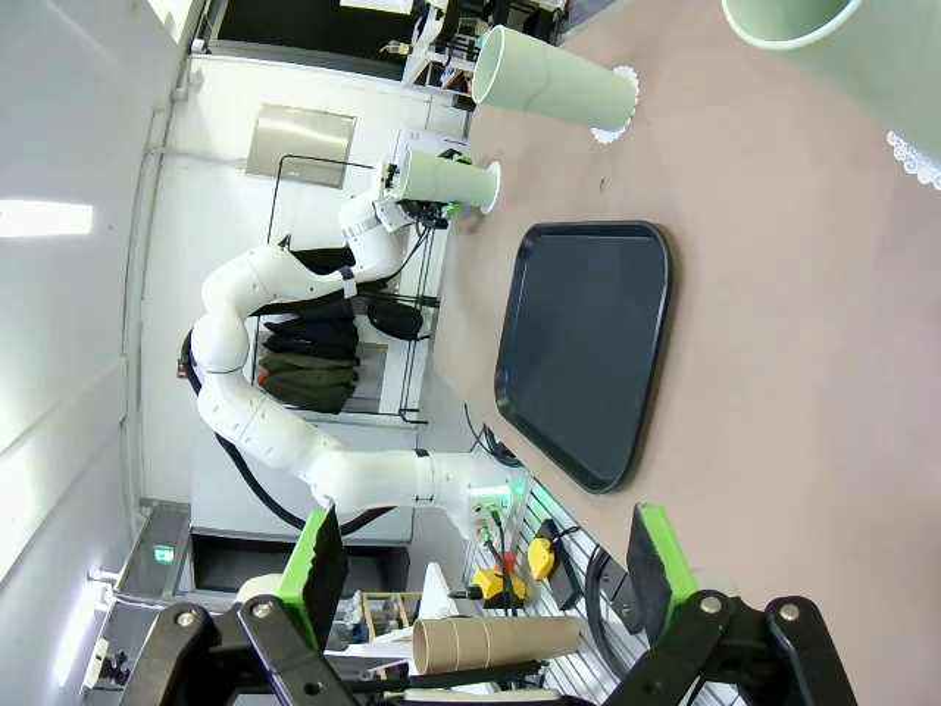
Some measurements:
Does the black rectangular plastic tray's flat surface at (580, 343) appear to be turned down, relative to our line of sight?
nope

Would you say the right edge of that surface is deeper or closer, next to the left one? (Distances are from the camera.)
closer

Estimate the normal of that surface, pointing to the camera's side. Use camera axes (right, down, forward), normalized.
[-0.94, -0.10, -0.33]

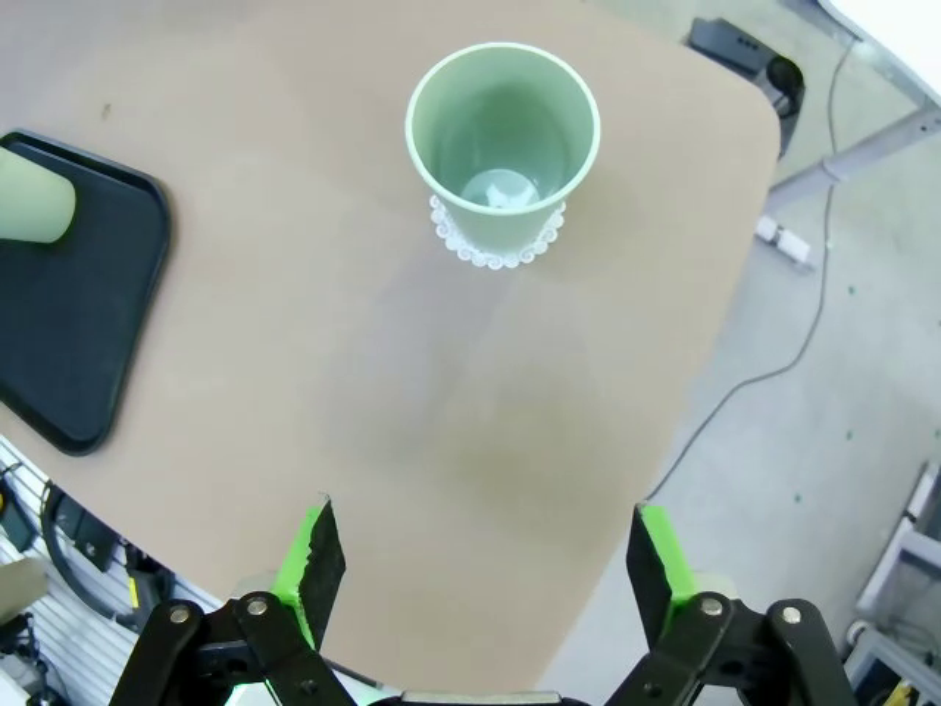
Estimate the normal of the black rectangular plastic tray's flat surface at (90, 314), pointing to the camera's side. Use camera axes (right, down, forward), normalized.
[-0.04, 0.01, -1.00]

